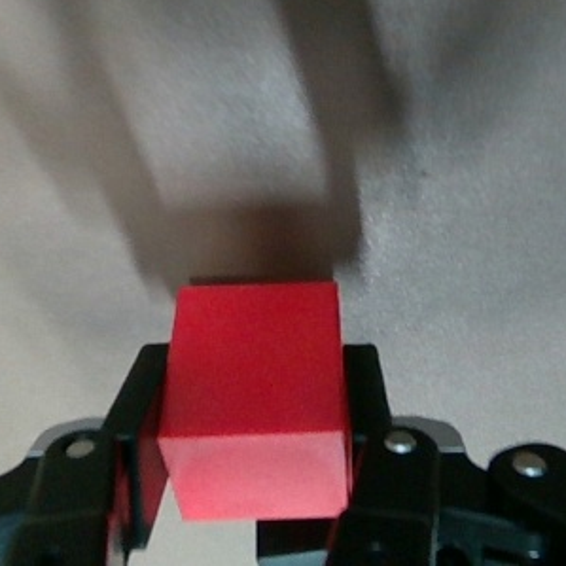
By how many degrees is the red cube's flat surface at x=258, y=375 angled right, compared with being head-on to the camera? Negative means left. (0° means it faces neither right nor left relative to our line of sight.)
-8
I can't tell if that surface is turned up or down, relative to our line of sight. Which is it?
up
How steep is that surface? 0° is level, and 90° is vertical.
87°
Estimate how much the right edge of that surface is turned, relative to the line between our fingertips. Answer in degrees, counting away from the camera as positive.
-3
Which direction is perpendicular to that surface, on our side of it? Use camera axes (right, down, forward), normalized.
[-0.09, -0.63, -0.77]
